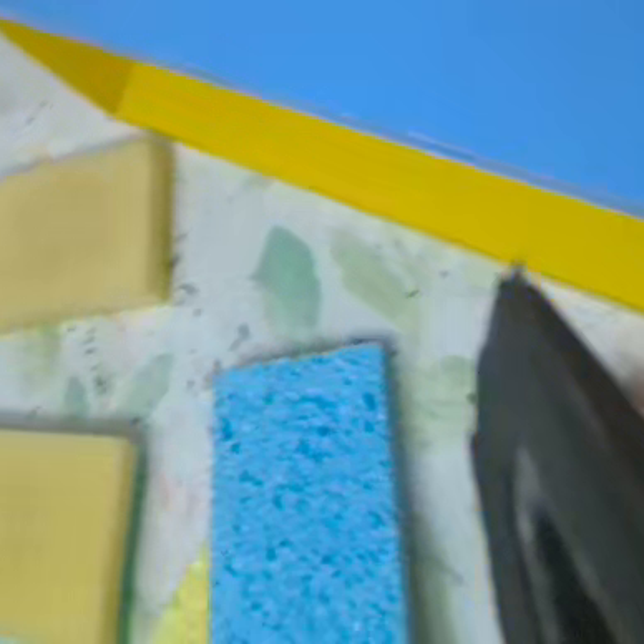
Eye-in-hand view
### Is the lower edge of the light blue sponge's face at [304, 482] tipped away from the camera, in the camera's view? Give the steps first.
Normal (right, down, forward): x=-0.37, y=-0.38, z=-0.85
Result: no

